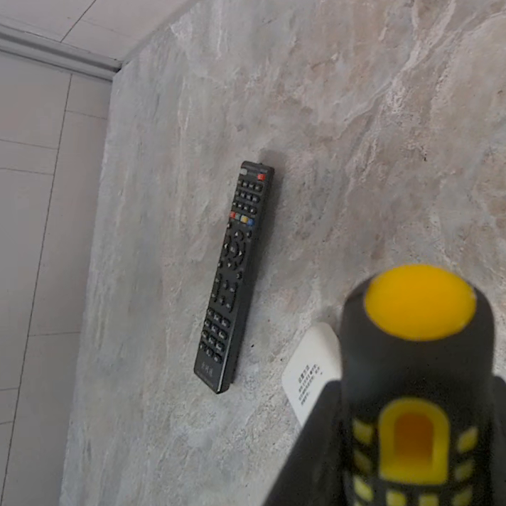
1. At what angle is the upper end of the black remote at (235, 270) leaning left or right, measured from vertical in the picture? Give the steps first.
Ends: upper (256, 162); lower (211, 393)
Result: Right by 11 degrees
